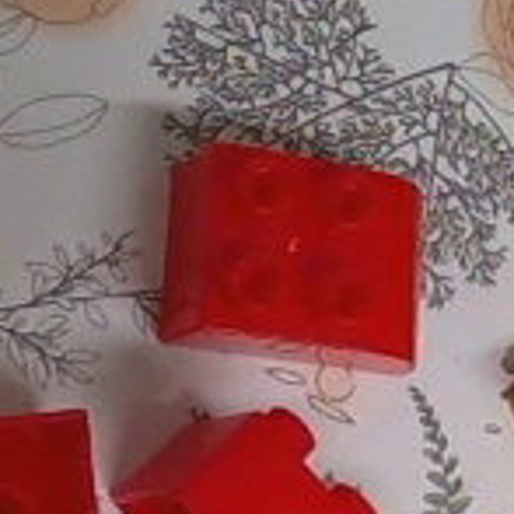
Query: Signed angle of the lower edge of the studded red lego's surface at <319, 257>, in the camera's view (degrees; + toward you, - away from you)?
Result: 9
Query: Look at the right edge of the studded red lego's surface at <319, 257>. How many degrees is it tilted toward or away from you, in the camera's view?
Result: Away by 31°.
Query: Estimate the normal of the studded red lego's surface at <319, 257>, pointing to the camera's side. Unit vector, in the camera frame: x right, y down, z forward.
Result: [0.47, -0.13, -0.87]
